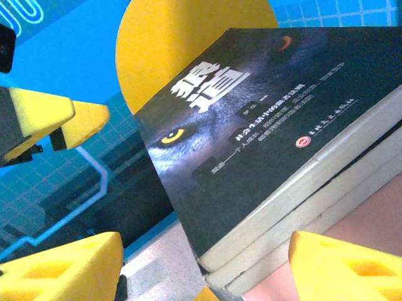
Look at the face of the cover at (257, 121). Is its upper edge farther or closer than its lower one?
farther
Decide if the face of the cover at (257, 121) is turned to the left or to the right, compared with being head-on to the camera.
to the left
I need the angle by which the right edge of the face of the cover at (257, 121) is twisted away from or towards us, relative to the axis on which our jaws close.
towards us by 31°
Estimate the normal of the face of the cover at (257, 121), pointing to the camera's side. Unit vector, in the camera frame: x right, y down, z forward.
x=-0.54, y=-0.66, z=-0.53
